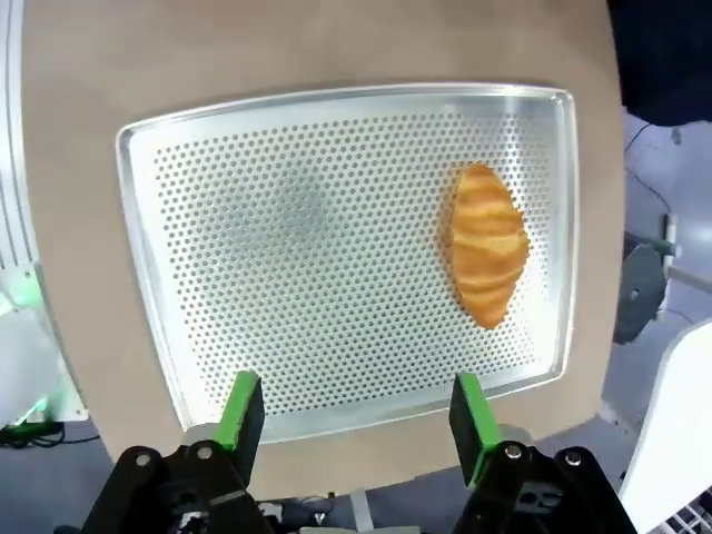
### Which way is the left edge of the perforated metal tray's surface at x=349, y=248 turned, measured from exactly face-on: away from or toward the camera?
Toward

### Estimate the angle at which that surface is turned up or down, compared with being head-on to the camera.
Down by 12 deg

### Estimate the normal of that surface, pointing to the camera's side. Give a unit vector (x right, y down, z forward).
[0.15, 0.25, -0.96]

